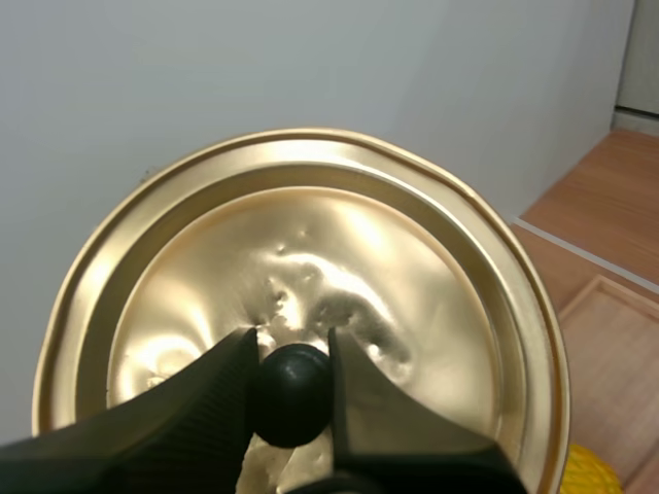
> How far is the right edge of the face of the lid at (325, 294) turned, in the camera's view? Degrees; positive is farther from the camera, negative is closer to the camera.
-5
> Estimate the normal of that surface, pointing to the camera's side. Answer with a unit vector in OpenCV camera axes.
(-0.08, -0.11, -0.99)
